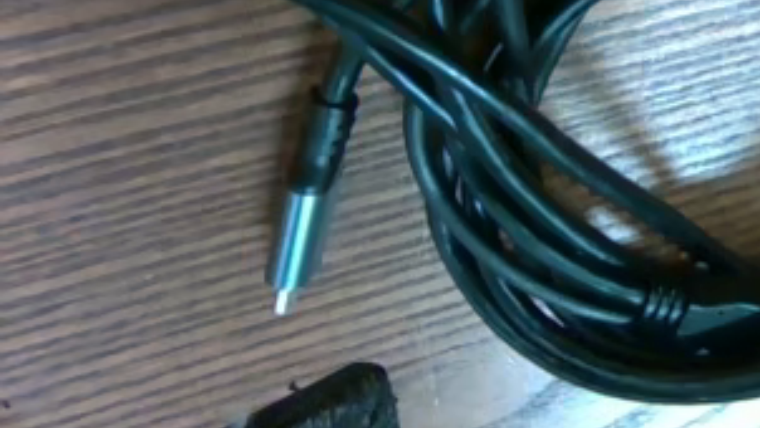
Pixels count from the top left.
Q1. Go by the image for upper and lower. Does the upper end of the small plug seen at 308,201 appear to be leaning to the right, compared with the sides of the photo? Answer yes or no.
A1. yes

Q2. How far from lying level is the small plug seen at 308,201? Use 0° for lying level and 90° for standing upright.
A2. 2 degrees

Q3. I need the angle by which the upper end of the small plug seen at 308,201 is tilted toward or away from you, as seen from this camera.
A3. 32 degrees toward

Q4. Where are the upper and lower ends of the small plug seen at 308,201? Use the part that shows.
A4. 335,94 and 280,313

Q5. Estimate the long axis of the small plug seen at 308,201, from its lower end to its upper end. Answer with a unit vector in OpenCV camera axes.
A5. (0.19, -0.83, -0.52)

